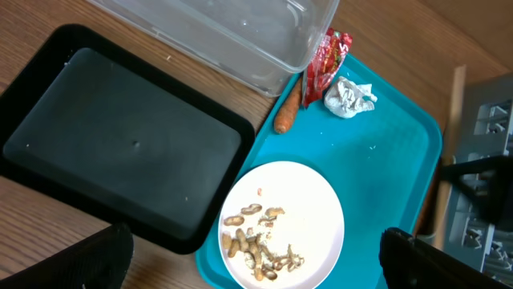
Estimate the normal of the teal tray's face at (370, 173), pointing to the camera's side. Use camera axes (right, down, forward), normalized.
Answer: [0.27, -0.13, -0.95]
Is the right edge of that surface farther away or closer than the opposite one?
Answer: Farther away.
